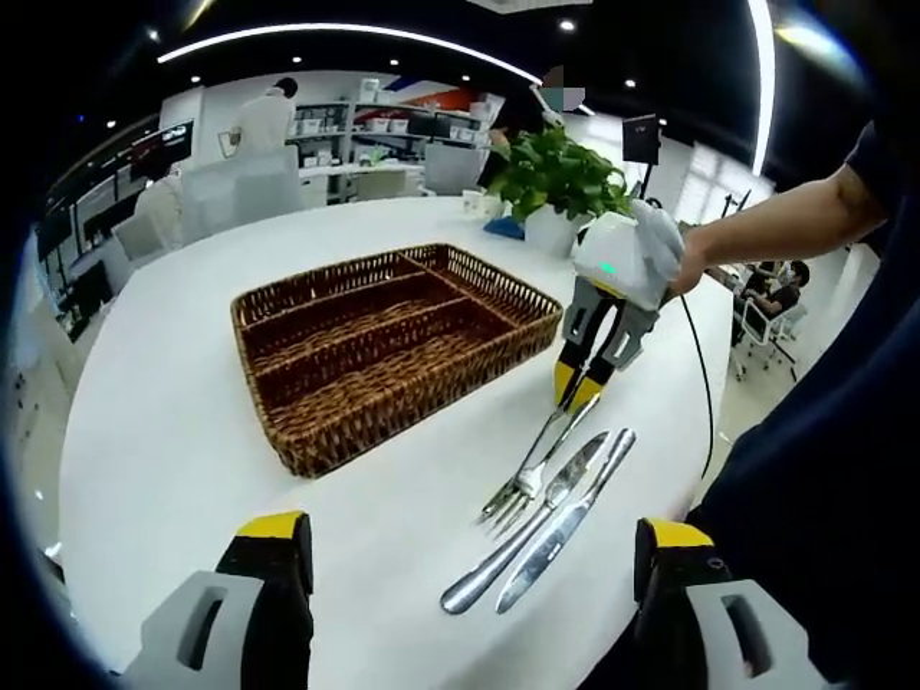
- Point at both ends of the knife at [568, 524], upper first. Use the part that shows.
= [632, 430] and [491, 608]
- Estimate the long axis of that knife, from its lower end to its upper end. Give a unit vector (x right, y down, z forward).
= x=0.72, y=-0.32, z=0.61
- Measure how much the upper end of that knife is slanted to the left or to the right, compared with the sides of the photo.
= 39° to the right
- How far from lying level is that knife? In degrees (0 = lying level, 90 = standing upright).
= 0°
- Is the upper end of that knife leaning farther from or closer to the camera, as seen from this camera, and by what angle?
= 37° farther from the camera
